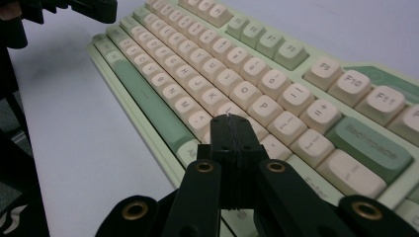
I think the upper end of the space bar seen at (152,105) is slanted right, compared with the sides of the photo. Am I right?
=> no
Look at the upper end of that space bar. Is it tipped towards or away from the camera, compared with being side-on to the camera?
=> away
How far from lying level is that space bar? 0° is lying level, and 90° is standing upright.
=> 0°
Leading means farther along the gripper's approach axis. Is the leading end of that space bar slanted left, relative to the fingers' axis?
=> yes
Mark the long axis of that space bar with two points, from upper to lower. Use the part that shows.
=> (117,60) and (184,146)
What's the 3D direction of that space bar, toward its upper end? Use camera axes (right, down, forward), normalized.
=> (-0.59, -0.61, 0.54)
